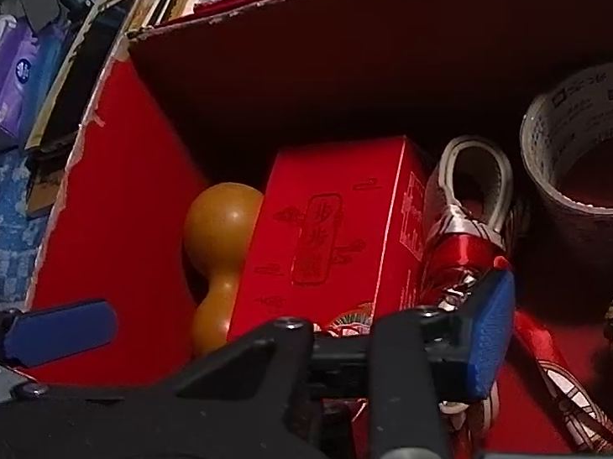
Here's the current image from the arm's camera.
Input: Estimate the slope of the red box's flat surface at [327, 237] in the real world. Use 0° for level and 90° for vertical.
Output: 0 degrees
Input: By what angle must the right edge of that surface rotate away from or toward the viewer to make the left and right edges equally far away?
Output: Turn it 35 degrees away from the viewer
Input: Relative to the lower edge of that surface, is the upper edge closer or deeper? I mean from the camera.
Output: Deeper
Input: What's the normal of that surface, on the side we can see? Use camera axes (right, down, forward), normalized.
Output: x=-0.54, y=-0.42, z=-0.73
